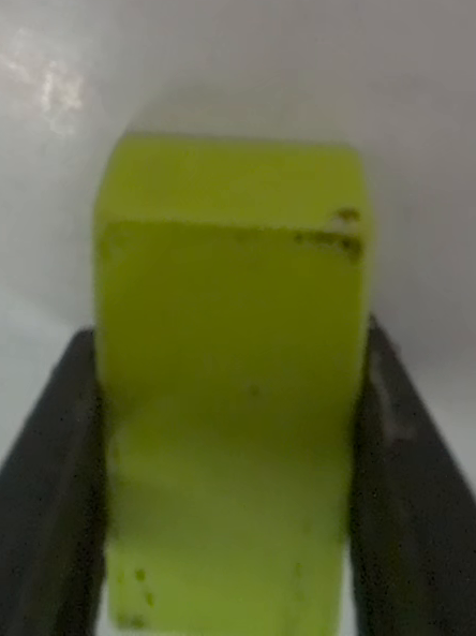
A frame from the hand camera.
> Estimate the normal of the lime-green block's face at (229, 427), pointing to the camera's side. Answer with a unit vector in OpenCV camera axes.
[-0.07, 0.67, -0.74]
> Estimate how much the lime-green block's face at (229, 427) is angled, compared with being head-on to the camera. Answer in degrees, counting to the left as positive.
7
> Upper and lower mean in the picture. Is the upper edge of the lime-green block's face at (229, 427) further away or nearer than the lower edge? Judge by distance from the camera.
nearer
